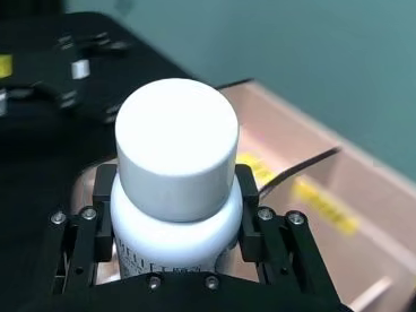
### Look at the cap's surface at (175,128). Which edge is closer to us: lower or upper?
lower

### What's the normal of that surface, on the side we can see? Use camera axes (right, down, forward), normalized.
(0.04, -0.60, -0.80)

